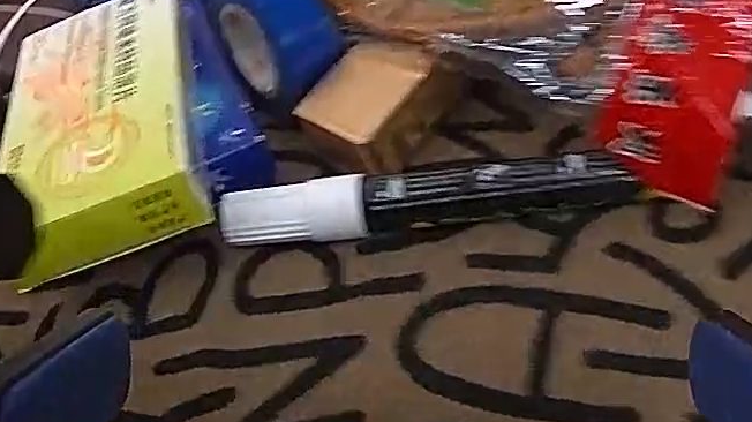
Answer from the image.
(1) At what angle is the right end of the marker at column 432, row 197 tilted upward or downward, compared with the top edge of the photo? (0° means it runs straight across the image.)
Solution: Up by 7 degrees
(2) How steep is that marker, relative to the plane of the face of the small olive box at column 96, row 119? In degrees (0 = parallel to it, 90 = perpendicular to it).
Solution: 6 degrees
